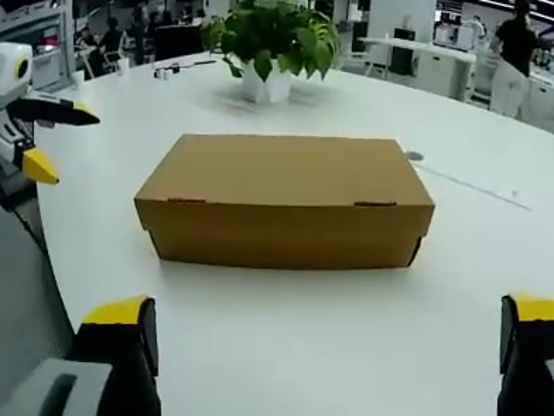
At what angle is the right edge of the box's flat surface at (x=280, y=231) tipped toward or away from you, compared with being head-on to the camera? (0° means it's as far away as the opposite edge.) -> 5° toward
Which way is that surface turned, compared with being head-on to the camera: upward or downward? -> down
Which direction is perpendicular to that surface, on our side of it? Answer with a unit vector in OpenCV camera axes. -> (-0.08, 0.64, -0.77)
